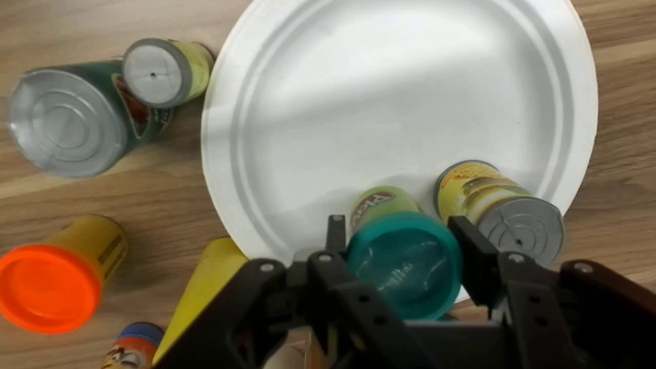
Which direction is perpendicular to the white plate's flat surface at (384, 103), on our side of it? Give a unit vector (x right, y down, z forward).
[0.04, 0.36, -0.93]
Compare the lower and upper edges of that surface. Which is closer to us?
the upper edge
